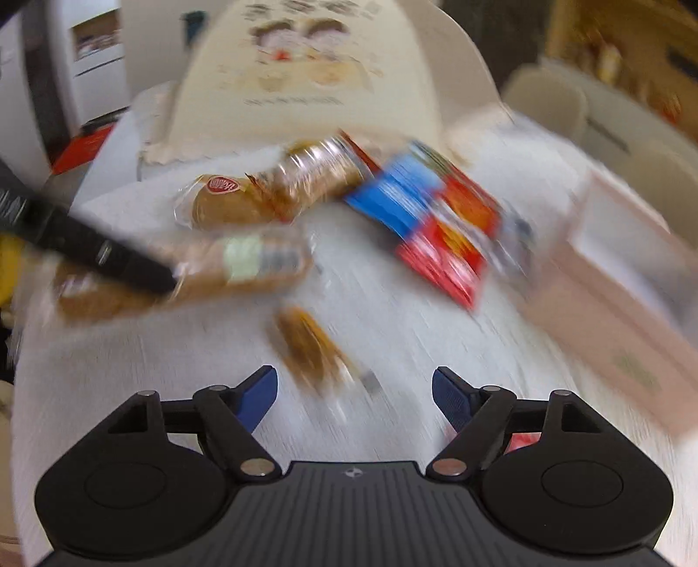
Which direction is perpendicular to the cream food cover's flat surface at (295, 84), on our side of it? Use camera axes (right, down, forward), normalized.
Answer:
(-0.01, 0.25, -0.97)
